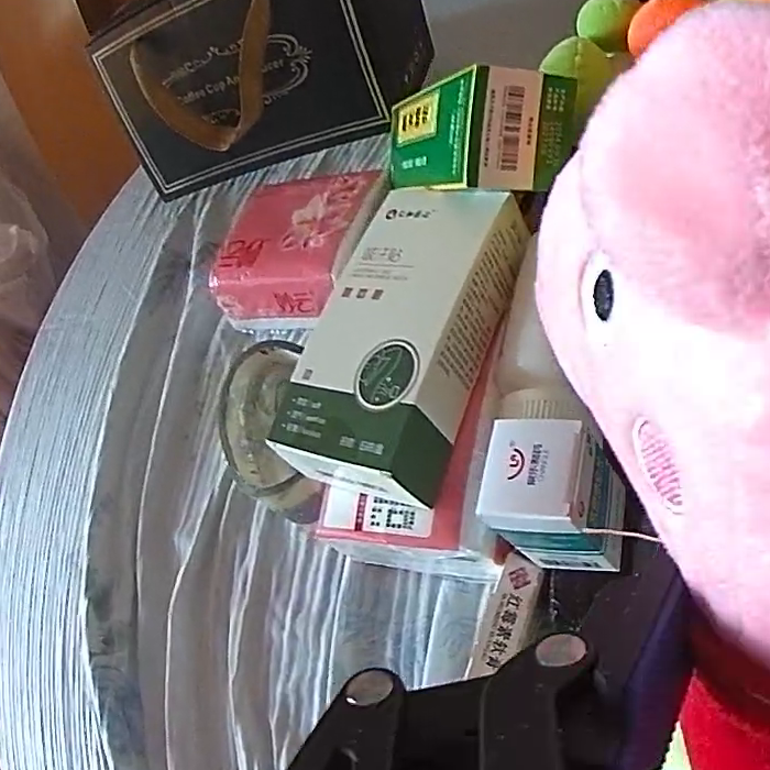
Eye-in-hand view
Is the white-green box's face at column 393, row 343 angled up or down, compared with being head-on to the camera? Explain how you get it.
Normal (right, down, forward): [-0.49, -0.50, -0.72]
Result: up
